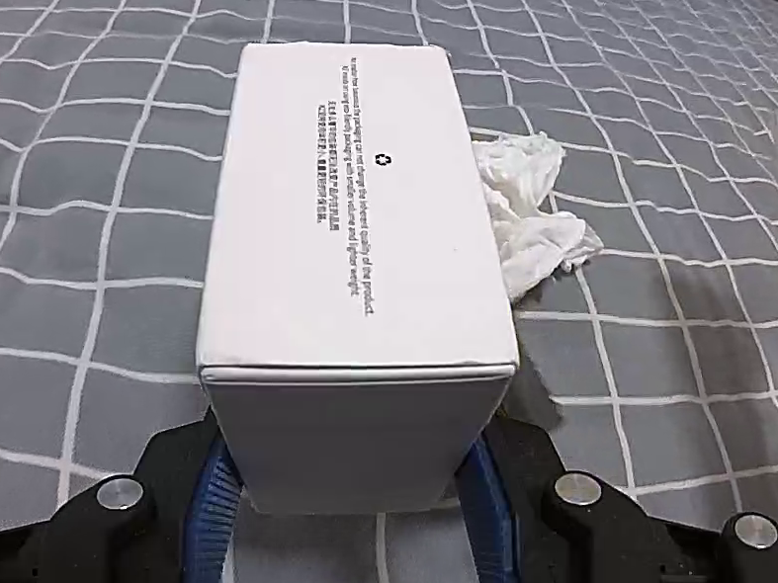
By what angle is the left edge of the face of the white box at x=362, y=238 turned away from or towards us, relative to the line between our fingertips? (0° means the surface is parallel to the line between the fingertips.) 1 degree towards
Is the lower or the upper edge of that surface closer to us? lower
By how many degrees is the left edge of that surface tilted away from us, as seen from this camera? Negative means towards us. -3
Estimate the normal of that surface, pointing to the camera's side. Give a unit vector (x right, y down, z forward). (0.08, -0.53, -0.85)
